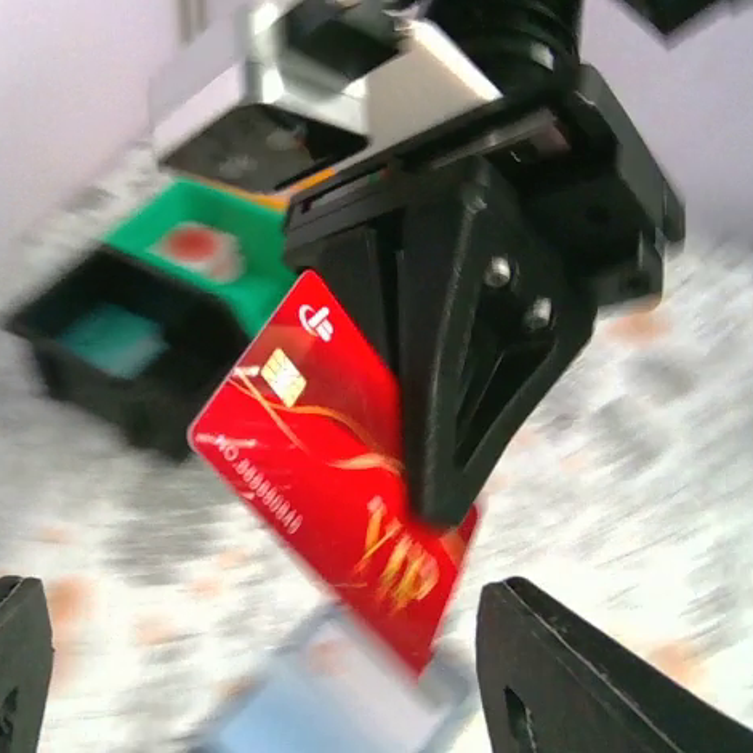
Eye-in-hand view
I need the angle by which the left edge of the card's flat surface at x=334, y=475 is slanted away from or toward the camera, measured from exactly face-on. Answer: toward by 48 degrees
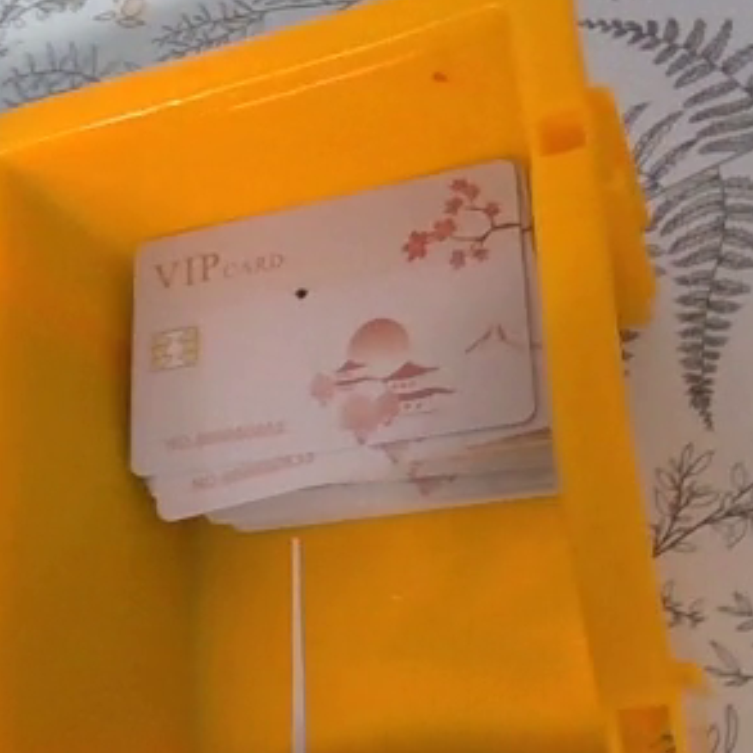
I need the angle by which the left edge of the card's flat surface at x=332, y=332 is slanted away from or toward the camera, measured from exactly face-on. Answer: away by 22 degrees
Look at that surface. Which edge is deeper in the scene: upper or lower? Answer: upper
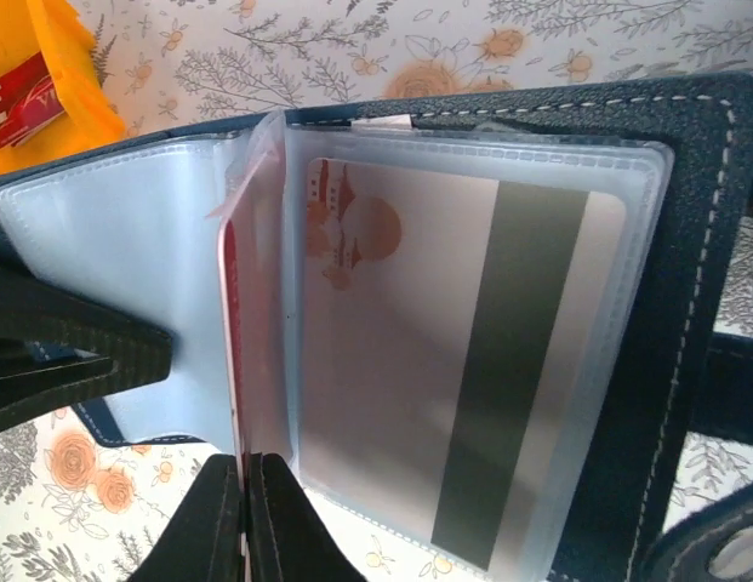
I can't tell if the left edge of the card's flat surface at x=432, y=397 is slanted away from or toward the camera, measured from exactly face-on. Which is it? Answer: away
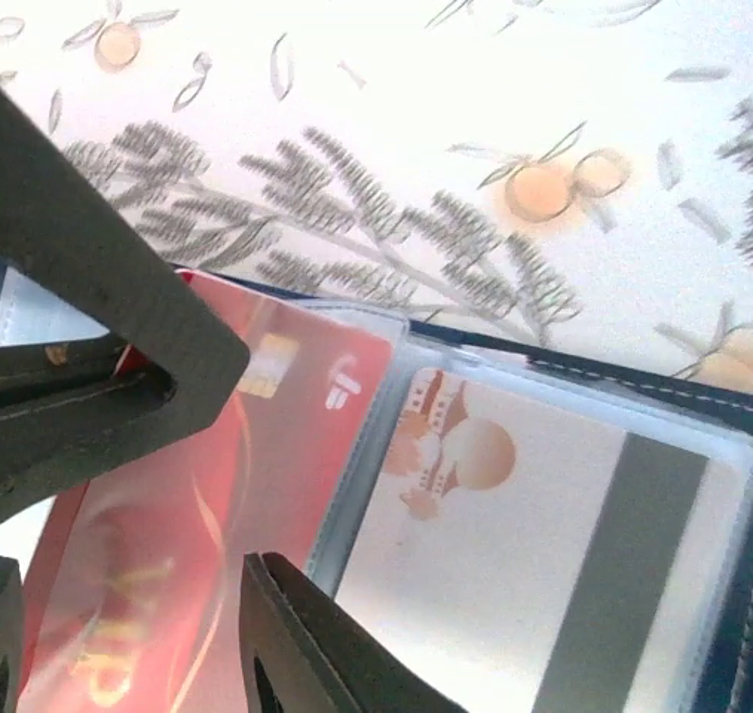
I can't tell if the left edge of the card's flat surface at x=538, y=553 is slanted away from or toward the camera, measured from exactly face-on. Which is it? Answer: toward
